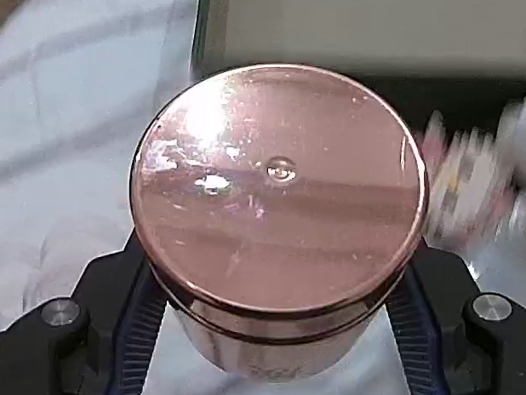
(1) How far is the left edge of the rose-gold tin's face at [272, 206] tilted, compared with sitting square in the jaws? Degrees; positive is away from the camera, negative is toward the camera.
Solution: 2
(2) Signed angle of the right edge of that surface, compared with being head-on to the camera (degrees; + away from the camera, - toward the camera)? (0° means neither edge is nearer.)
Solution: -1
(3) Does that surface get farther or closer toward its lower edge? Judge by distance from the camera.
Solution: Closer.
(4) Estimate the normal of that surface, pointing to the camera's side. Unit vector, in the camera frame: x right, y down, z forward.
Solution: (-0.03, -0.47, -0.88)
